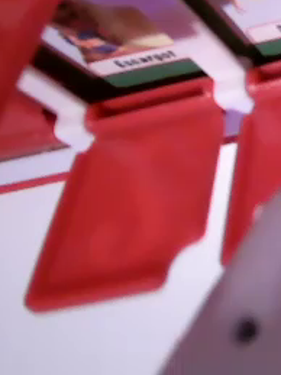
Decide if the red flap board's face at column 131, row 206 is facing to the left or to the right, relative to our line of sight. To the left
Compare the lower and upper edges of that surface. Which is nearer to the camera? The lower edge
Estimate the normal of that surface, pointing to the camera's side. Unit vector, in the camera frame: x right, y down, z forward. x=-0.51, y=-0.46, z=-0.73
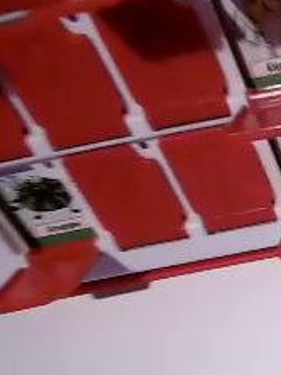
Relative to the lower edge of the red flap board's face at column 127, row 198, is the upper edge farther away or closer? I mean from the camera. Closer
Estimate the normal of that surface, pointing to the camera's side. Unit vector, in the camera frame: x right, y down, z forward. x=-0.30, y=0.50, z=-0.82
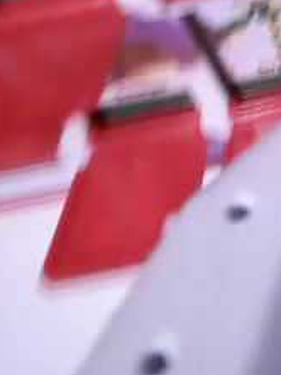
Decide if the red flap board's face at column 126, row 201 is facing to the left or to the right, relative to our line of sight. To the left
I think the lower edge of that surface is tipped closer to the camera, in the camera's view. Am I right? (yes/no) Yes
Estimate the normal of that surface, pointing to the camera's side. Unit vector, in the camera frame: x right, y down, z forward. x=-0.35, y=-0.59, z=-0.73
